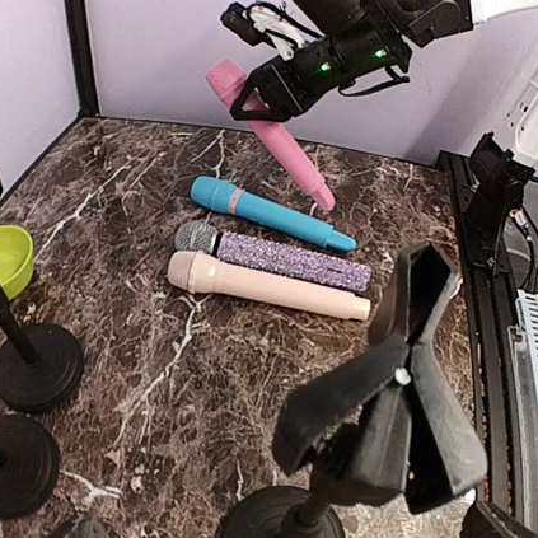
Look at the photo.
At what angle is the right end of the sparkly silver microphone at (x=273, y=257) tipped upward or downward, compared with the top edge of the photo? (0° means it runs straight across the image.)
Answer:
14° down.
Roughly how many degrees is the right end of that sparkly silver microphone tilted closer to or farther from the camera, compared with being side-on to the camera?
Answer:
4° closer.
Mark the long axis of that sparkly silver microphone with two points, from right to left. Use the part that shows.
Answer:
(x=369, y=282) and (x=176, y=233)
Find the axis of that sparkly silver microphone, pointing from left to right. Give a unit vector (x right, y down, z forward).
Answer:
(0.97, 0.25, -0.07)
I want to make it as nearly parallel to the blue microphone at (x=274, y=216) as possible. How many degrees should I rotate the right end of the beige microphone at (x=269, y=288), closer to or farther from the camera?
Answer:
Turn it 9° closer to the camera.
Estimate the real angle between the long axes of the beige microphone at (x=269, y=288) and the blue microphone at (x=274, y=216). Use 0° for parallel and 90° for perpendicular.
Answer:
13°.
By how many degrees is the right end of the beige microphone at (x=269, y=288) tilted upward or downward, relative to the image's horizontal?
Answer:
12° down.
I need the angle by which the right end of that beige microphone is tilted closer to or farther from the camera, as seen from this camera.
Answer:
1° closer.
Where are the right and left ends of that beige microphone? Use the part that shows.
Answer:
(x=369, y=310) and (x=168, y=266)
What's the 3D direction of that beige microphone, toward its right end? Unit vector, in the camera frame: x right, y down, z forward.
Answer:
(0.98, 0.22, -0.02)
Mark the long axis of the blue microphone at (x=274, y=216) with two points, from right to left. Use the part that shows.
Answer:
(x=356, y=247) and (x=192, y=187)
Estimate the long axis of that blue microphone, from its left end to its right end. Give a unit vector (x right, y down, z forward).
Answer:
(0.92, 0.36, -0.17)
